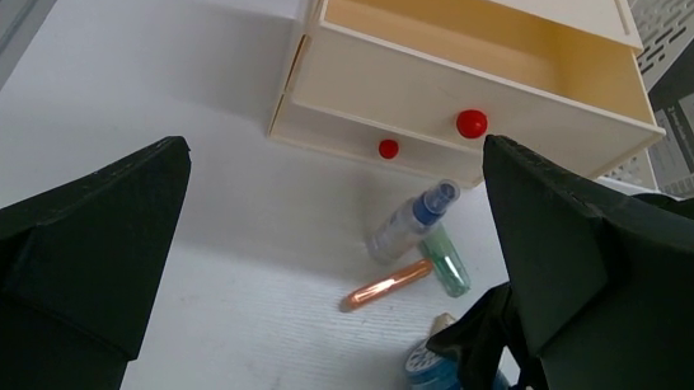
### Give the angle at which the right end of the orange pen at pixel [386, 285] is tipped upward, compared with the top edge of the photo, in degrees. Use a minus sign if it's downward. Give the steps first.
Ends: right [432, 264]; left [340, 307]
Result: 25

